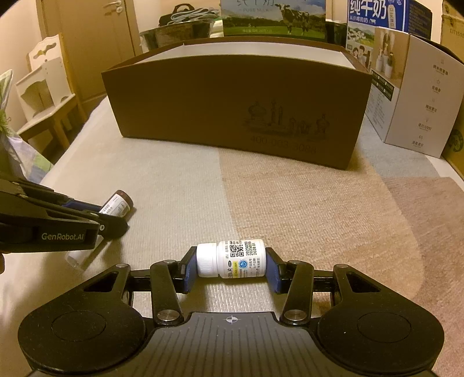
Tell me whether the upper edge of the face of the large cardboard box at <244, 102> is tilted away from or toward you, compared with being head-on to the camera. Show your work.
Normal (right, down, forward): [-0.33, 0.68, -0.65]
Result: toward me

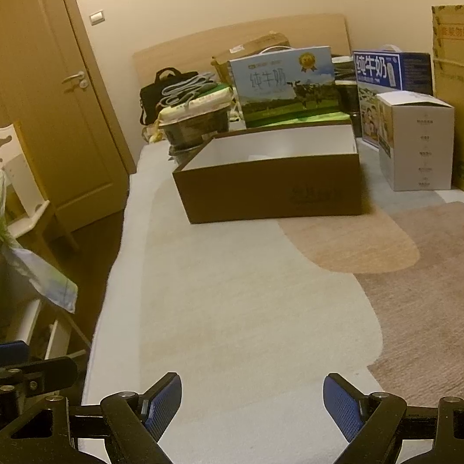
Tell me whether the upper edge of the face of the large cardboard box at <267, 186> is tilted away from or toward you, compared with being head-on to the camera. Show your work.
Normal (right, down, forward): [-0.26, 0.56, -0.79]
Result: toward me

